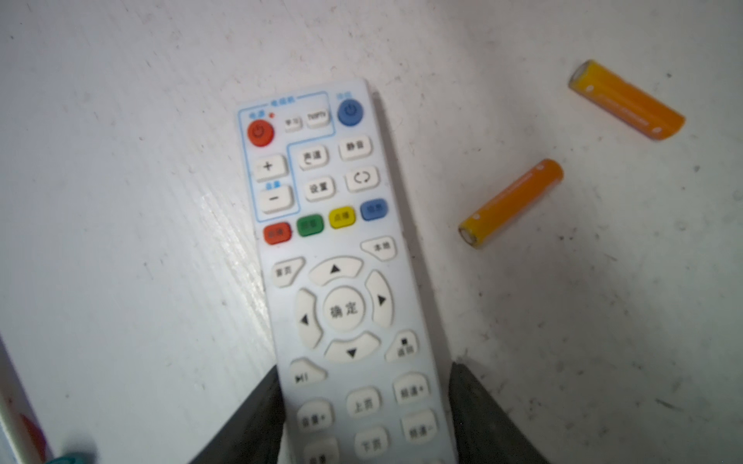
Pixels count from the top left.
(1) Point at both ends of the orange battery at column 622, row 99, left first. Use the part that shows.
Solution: column 577, row 69 and column 674, row 134
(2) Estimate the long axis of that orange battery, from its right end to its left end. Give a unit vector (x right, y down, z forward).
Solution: x=-0.85, y=-0.52, z=-0.02
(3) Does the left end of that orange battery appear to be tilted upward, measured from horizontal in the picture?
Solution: Yep
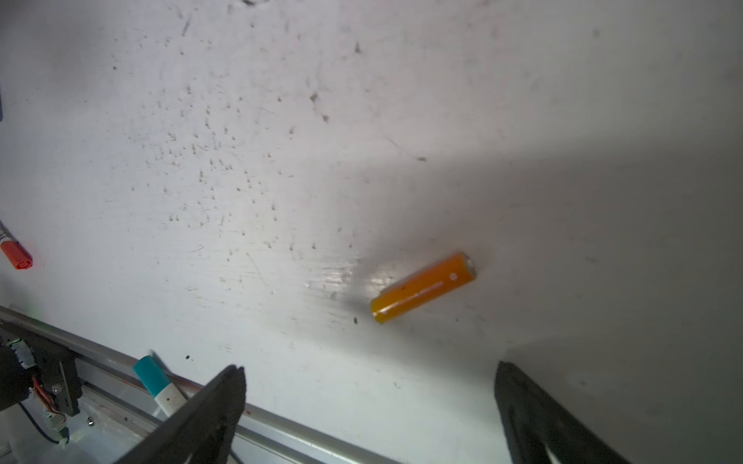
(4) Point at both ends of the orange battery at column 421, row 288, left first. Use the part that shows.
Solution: column 372, row 313 and column 471, row 262
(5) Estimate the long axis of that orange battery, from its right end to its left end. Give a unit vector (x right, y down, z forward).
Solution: x=-0.74, y=0.49, z=0.46
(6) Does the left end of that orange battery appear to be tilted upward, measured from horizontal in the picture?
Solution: Nope
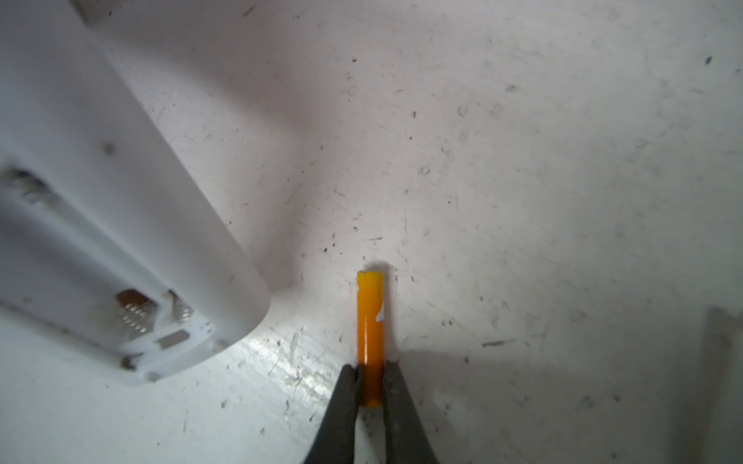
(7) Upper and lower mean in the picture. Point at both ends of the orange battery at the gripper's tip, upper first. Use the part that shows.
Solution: column 370, row 271 and column 372, row 407
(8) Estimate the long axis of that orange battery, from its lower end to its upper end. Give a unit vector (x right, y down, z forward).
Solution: x=-0.01, y=-0.99, z=0.14
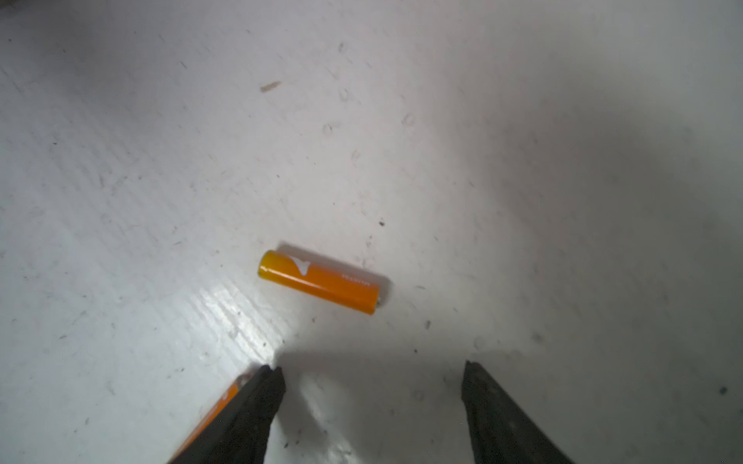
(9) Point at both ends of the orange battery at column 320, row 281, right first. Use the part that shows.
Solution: column 377, row 300 and column 260, row 261
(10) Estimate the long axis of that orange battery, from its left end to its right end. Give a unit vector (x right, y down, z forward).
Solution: x=0.95, y=0.30, z=0.02
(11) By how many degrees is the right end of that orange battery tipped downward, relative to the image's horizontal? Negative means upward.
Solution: 18
